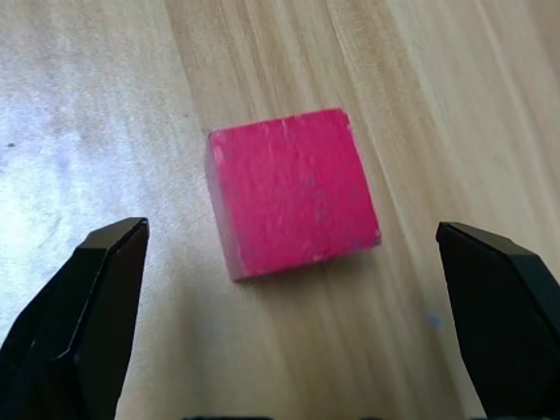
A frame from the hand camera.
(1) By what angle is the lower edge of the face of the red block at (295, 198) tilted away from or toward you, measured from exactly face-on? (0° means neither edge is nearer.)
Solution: 11° toward.
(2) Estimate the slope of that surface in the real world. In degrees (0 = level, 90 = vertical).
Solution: 1°.
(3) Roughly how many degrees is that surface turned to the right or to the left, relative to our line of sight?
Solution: 12° right.
